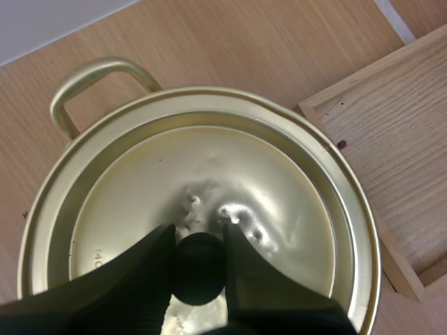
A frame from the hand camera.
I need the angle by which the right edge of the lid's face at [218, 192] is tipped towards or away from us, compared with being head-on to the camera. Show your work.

Normal (right, down, forward): [-0.01, -0.08, -1.00]
Result: Towards by 2°.

